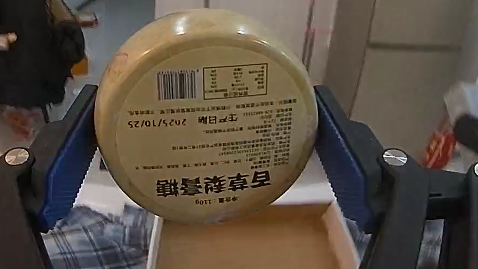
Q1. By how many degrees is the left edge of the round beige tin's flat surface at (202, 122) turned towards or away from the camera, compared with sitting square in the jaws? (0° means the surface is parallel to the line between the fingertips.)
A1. Towards by 6 degrees

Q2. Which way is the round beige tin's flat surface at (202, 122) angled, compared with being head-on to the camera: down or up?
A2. Down

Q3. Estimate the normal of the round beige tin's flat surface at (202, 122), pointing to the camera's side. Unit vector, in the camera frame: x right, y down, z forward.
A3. [0.21, 0.40, -0.89]

